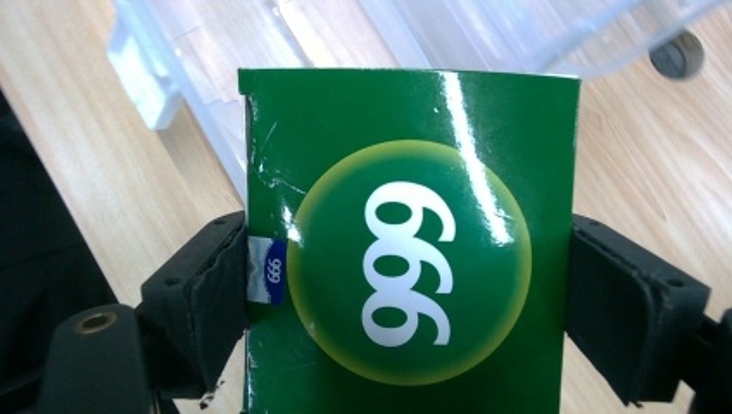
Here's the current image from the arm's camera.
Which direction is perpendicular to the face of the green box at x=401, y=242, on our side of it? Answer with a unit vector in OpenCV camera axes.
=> (-0.02, 0.09, -1.00)
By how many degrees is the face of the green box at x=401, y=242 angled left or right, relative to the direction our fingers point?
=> left by 2 degrees
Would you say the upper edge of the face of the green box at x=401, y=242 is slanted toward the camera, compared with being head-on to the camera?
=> yes
